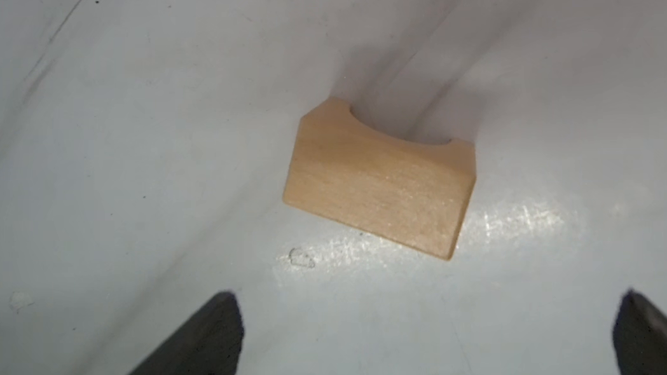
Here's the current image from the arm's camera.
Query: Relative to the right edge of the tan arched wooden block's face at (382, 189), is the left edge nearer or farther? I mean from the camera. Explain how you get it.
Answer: Normal (right, down, forward): x=-0.31, y=0.39, z=-0.87
Result: farther
